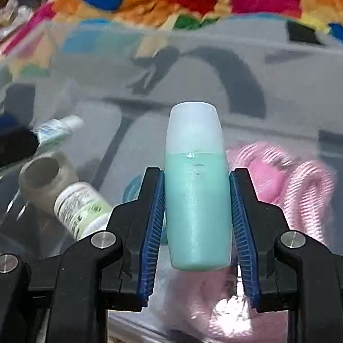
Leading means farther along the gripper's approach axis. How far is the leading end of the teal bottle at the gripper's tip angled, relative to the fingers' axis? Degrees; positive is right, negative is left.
-3
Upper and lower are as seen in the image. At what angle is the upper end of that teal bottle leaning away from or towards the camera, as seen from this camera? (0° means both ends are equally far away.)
away by 25°
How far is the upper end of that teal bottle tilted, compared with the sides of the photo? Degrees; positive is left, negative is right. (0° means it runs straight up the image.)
3
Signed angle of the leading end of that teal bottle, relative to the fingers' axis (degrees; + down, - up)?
-37
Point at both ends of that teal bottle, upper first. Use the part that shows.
column 191, row 101 and column 200, row 271
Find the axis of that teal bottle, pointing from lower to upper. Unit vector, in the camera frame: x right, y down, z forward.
[-0.01, -0.90, 0.44]
